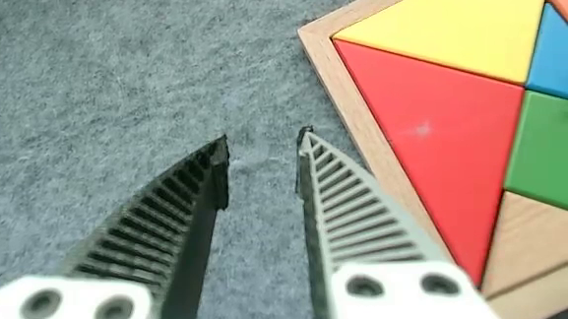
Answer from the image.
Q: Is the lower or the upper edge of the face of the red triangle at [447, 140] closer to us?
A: The lower edge.
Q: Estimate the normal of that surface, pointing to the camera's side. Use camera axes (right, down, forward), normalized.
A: x=-0.20, y=-0.20, z=-0.96
